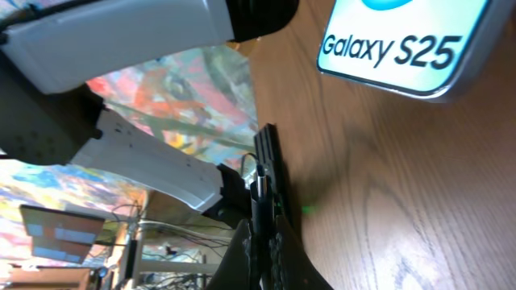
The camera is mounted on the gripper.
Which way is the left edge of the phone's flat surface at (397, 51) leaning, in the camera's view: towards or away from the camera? Away.
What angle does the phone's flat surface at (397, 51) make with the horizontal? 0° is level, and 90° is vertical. 10 degrees.
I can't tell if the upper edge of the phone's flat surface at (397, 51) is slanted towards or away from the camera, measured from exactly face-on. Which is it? Away.
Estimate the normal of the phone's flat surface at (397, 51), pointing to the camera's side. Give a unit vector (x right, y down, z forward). x=-0.90, y=-0.18, z=-0.40
